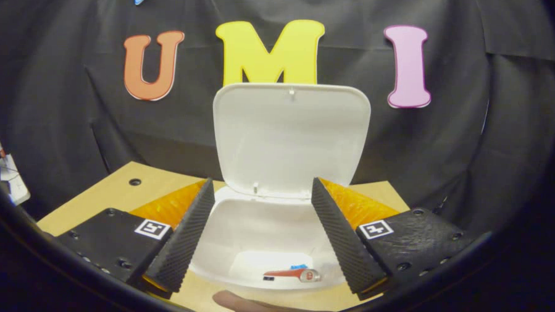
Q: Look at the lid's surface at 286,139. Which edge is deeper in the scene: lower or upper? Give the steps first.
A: Normal (right, down, forward): x=-0.13, y=0.58, z=-0.80
Result: Lower.
